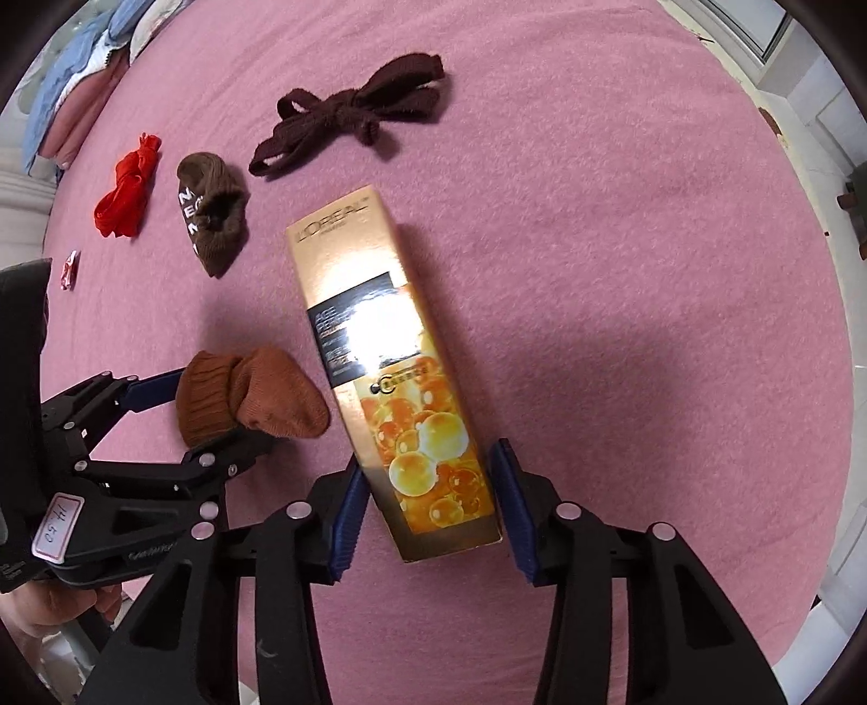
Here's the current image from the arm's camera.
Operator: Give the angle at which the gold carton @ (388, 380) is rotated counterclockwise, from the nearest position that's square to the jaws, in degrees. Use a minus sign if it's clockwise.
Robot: 21
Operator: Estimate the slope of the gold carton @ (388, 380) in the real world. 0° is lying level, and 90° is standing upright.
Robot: 2°.
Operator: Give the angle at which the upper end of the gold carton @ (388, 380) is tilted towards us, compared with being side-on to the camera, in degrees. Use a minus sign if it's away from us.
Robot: -2
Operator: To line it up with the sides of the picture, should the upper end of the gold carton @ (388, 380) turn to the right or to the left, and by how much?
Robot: Turn it right by 20°.
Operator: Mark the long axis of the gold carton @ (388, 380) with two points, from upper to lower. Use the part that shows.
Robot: (329, 198) and (457, 558)
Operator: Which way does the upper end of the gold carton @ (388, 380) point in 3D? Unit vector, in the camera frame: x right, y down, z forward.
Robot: [-0.34, -0.94, 0.06]
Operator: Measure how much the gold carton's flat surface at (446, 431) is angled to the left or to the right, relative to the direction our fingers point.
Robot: Left by 5°.
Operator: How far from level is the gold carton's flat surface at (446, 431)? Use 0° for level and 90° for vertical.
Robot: 10°.
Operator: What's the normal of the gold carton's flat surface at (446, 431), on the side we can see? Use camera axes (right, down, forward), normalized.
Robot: [-0.07, -0.04, -1.00]
